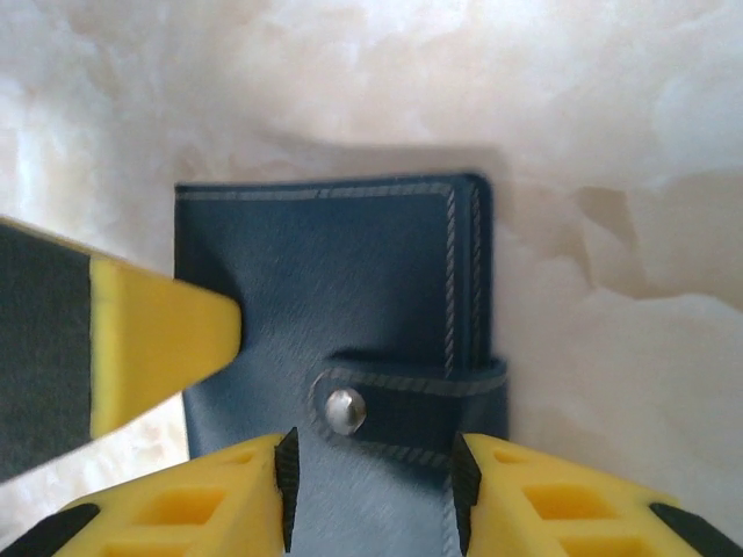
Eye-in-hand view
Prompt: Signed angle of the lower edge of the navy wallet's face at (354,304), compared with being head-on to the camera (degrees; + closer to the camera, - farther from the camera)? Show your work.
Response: Normal (right, down, forward): [-0.47, 0.03, -0.88]
Result: -6

